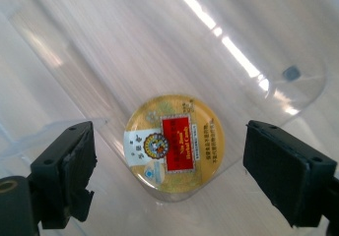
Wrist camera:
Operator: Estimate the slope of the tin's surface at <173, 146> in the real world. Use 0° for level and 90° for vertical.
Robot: 0 deg
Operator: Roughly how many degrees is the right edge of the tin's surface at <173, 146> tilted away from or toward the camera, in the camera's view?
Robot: 1 deg away from the camera
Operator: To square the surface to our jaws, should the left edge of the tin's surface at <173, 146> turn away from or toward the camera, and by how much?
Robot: Turn it 5 deg toward the camera
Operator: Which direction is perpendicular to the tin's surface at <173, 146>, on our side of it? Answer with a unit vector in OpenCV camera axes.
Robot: [0.00, 0.03, -1.00]
